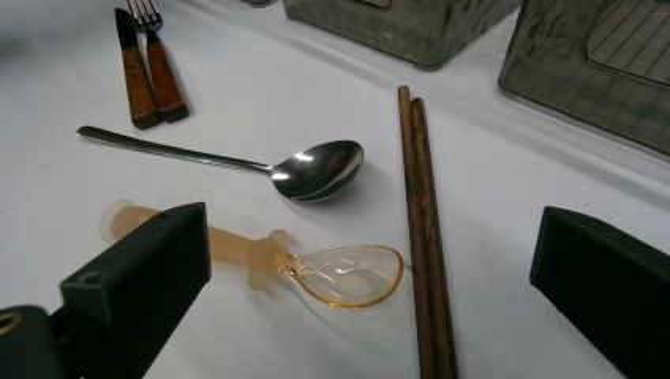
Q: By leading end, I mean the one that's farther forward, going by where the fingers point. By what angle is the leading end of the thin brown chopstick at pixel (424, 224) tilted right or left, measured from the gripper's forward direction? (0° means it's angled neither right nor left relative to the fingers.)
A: right by 5°
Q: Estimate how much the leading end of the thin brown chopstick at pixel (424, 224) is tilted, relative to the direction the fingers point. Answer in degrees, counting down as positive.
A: -34
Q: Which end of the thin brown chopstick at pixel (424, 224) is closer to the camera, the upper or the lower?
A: the lower end
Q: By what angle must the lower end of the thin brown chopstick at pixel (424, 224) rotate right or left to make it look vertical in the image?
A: turn it left by 6°
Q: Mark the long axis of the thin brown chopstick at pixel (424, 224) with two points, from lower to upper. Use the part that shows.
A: (439, 378) and (409, 84)
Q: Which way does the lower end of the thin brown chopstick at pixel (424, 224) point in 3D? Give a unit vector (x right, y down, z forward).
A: [-0.07, 0.79, -0.61]
